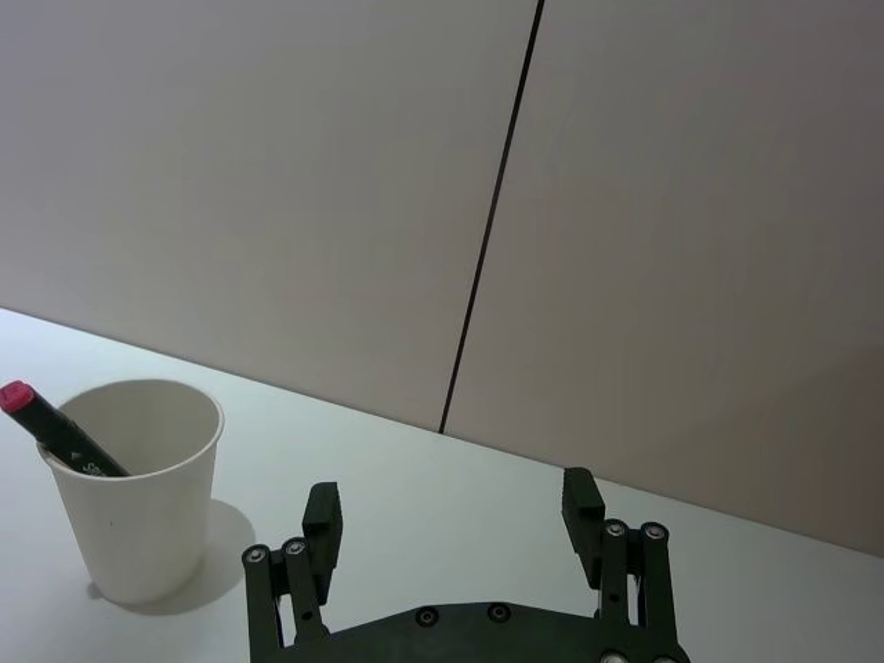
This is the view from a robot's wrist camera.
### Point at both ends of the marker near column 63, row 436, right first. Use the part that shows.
column 117, row 484 and column 5, row 385

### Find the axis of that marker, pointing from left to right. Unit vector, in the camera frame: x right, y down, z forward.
x=0.19, y=0.71, z=0.68

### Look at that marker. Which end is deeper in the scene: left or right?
right

